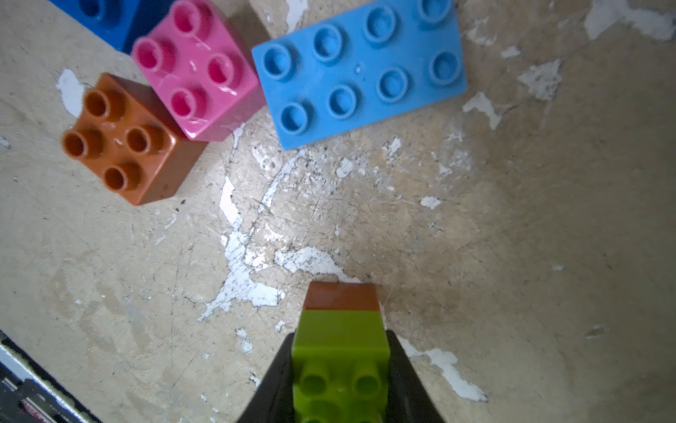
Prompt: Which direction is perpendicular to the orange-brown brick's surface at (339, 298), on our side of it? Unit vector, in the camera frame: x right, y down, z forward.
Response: [0.01, -0.95, -0.32]

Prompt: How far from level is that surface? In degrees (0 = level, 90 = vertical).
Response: 85 deg.

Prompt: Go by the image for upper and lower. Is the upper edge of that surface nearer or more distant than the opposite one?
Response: More distant.

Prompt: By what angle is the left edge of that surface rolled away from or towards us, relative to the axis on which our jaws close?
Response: 0 deg.

